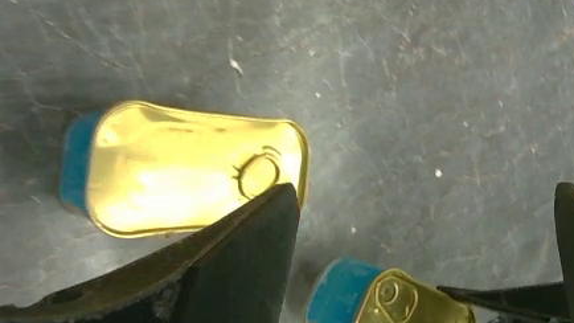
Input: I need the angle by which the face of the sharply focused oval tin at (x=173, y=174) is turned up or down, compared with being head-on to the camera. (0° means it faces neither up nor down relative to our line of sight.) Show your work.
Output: Normal (right, down, forward): x=0.56, y=0.08, z=-0.82
Result: 6° down
